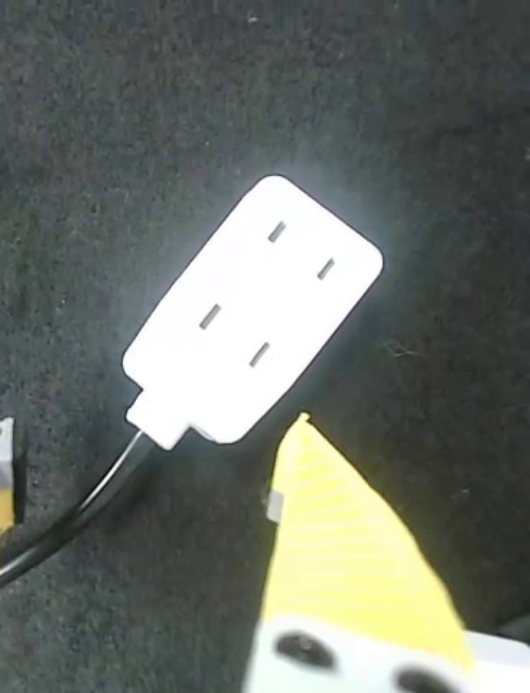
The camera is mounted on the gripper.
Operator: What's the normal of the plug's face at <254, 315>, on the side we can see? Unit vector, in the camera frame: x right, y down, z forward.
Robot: (0.22, -0.04, -0.98)
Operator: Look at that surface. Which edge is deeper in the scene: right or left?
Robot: right
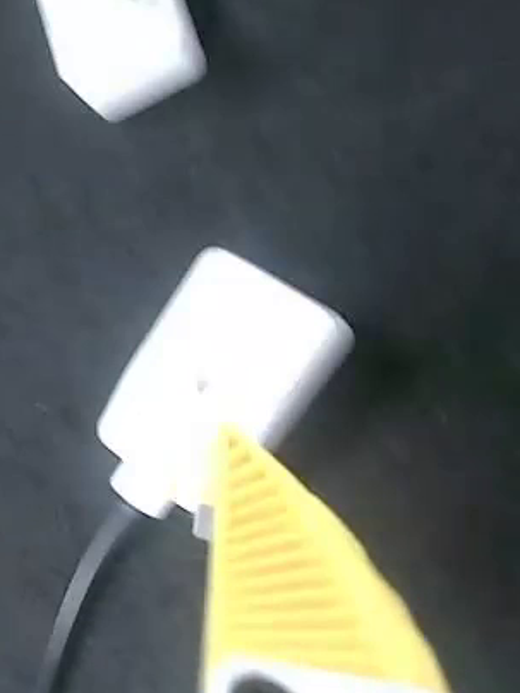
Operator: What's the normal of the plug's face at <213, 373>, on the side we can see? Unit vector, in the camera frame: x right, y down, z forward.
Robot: (-0.23, -0.11, -0.97)
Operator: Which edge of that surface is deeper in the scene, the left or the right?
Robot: left
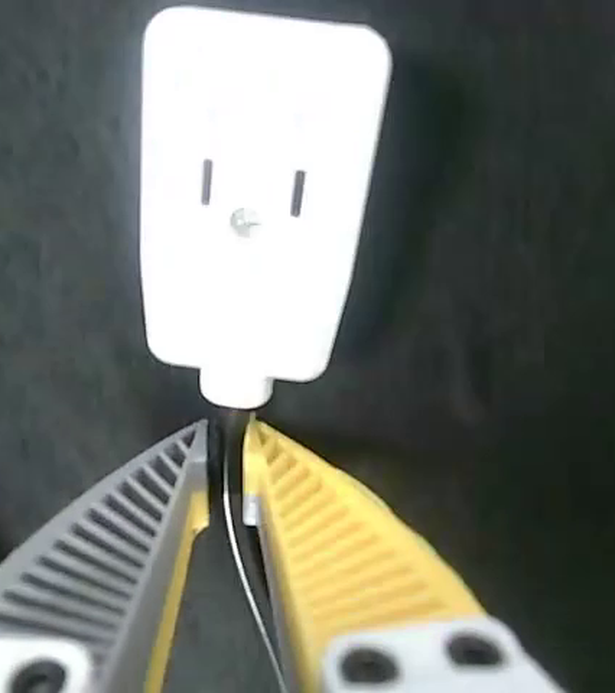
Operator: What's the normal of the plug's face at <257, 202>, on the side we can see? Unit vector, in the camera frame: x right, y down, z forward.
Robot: (0.00, 0.40, -0.92)
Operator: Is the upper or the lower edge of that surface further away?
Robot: lower
